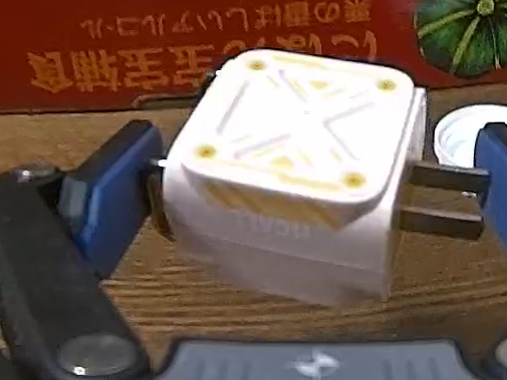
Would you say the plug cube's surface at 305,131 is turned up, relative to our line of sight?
yes
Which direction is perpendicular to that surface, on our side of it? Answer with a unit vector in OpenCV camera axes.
(-0.02, -0.66, -0.75)
